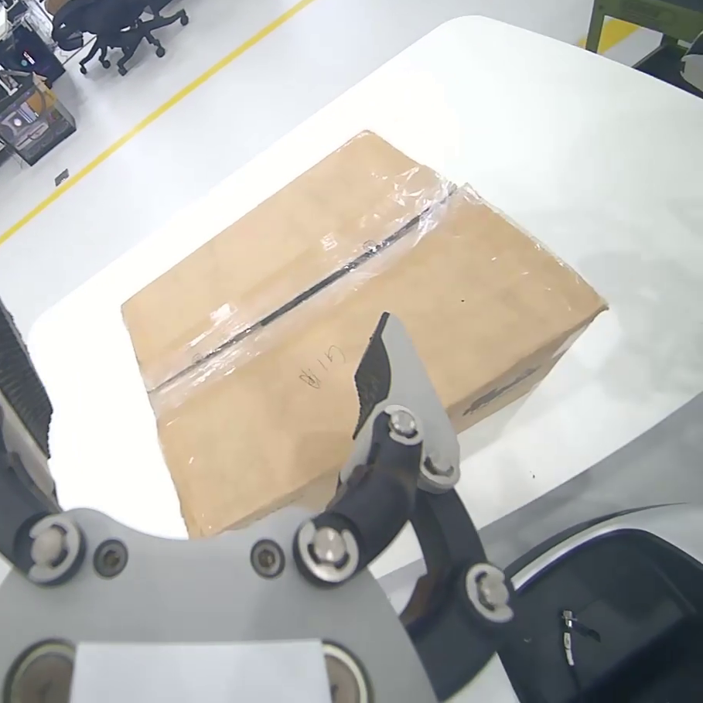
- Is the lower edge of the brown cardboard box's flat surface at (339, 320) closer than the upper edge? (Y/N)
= Y
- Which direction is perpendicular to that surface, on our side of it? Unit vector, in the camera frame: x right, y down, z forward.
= x=-0.07, y=-0.37, z=-0.93
